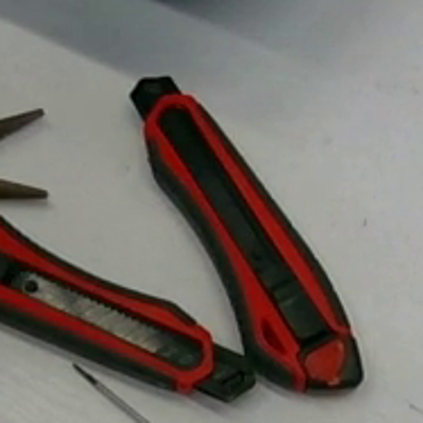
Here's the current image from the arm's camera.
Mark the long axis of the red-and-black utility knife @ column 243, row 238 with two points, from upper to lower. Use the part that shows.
column 144, row 78 and column 340, row 394

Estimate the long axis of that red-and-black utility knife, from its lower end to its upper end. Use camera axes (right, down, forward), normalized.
(-0.47, -0.75, 0.45)

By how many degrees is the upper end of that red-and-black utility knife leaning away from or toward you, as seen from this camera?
26° away from me.

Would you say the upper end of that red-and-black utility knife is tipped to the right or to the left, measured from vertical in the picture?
To the left.

